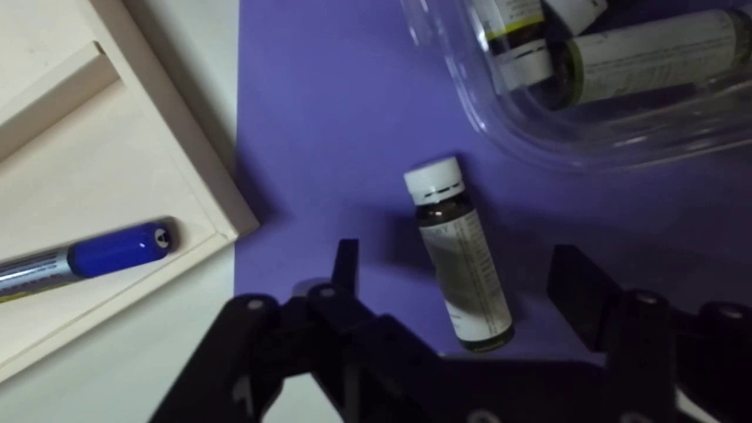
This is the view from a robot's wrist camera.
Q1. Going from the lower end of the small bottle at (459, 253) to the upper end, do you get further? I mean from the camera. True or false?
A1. False

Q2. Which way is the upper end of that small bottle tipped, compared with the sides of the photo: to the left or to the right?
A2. Left

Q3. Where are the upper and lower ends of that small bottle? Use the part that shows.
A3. (430, 162) and (490, 350)

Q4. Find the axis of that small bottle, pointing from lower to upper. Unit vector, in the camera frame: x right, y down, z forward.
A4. x=-0.32, y=-0.93, z=-0.15

